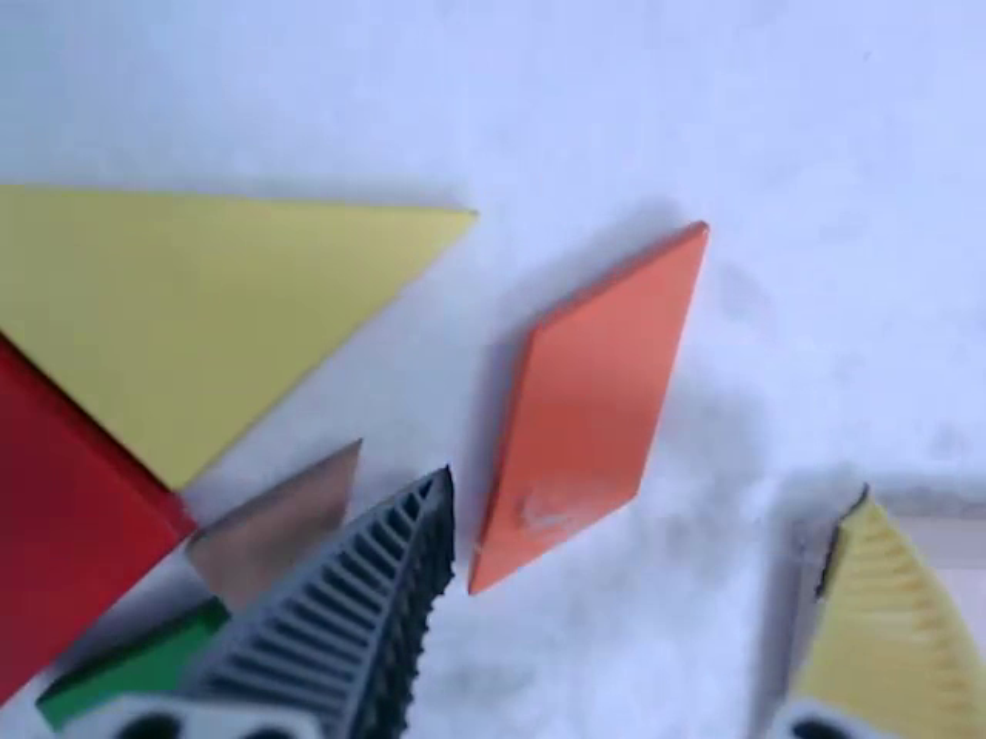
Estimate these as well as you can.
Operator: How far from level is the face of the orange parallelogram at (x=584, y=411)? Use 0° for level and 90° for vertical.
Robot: 16°.
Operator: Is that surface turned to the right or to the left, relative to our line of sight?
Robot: Right.
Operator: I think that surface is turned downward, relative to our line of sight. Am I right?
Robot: Yes.
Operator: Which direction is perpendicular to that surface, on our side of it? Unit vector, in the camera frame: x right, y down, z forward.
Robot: x=0.29, y=0.29, z=-0.91
